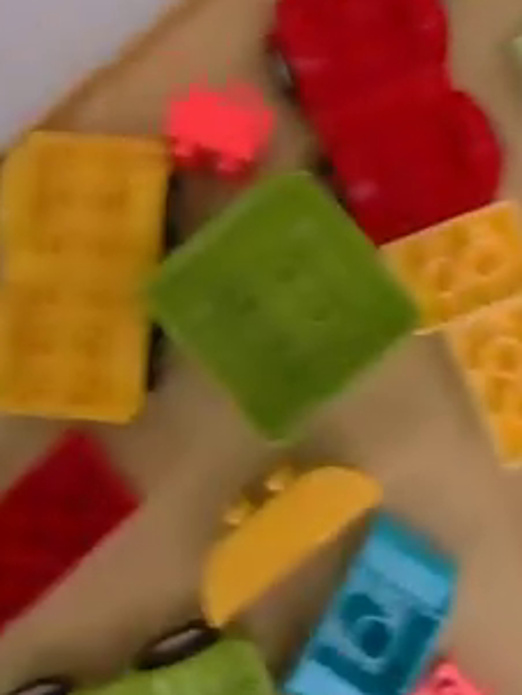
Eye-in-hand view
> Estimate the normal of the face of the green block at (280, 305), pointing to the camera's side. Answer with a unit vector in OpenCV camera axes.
x=-0.01, y=-0.06, z=-1.00
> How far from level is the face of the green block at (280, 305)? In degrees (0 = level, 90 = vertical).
2 degrees.
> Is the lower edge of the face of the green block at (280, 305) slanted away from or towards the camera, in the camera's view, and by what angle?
Towards by 6 degrees.
